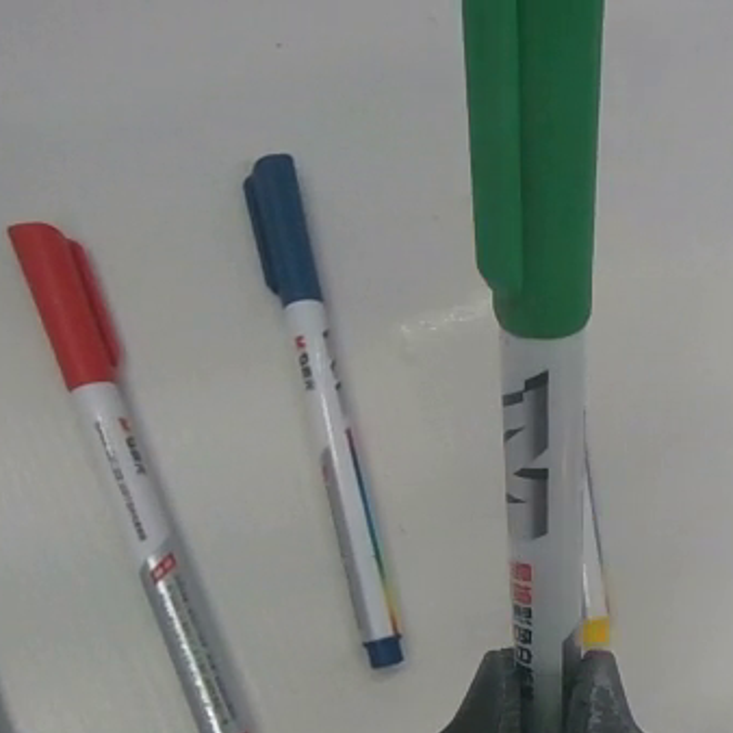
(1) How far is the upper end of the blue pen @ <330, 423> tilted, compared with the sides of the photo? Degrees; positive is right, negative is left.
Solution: -14
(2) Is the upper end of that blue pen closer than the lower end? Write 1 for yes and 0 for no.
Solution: 0
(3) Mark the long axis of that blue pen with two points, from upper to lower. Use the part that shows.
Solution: <264, 155> and <391, 665>
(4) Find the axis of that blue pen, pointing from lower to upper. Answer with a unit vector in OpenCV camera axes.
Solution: (-0.21, -0.93, 0.29)
